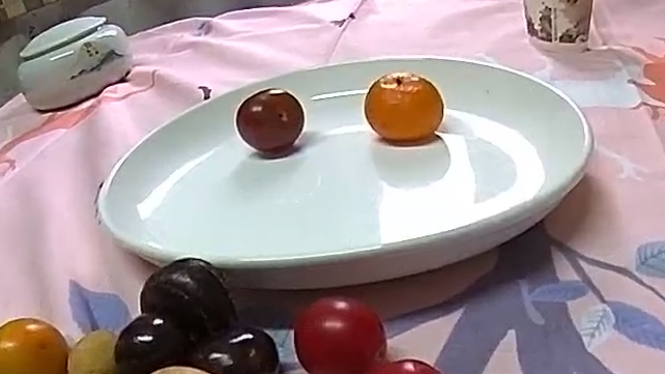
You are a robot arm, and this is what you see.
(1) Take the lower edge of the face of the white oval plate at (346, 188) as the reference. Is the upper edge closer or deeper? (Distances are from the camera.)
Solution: deeper
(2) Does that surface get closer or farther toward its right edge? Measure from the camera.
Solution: closer
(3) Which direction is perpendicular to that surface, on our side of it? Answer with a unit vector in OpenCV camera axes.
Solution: x=-0.19, y=-0.86, z=-0.47
